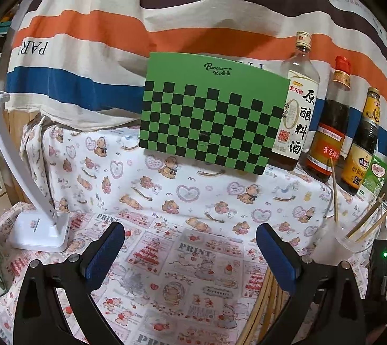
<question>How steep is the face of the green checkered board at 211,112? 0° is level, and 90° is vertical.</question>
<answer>86°</answer>
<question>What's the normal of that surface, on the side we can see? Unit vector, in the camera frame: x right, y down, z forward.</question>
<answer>[-0.16, 0.45, -0.88]</answer>
